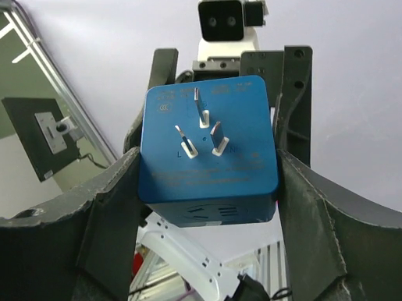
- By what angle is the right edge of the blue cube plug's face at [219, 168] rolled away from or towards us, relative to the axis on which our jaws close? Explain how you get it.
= Normal (right, down, forward): (-0.17, -0.40, -0.90)
Line between the fingertips: (1.00, -0.01, -0.05)
Result: 7° towards us
